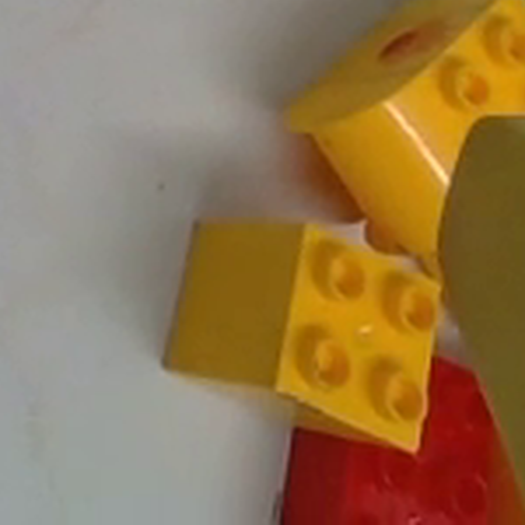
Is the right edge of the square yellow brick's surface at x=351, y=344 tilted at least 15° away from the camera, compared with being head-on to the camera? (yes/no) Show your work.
Normal (right, down, forward): [0.52, -0.01, -0.85]
Result: Yes
